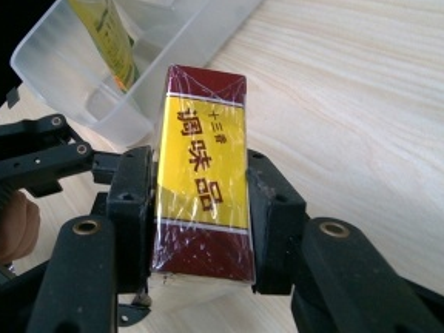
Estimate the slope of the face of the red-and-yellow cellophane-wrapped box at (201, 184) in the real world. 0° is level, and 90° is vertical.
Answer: 41°.
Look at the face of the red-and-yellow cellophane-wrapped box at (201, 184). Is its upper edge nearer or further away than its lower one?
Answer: Further away.
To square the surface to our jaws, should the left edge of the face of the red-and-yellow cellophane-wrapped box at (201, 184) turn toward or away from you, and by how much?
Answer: Turn it 7° away from me.
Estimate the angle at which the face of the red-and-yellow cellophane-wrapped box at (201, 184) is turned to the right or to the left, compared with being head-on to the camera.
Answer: 15° to the right.
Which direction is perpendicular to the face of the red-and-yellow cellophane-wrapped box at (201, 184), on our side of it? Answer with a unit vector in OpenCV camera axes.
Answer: (0.29, -0.42, -0.86)
